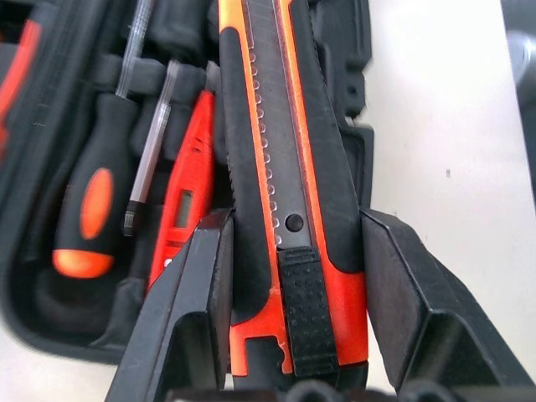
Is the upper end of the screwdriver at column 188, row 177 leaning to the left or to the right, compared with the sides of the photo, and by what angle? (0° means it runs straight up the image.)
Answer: To the right by 15 degrees
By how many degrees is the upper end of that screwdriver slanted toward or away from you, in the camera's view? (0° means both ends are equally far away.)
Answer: Away from me by 23 degrees
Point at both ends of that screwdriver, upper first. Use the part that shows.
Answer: column 218, row 64 and column 159, row 290
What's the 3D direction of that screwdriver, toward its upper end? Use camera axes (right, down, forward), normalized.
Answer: (0.15, -0.93, 0.34)
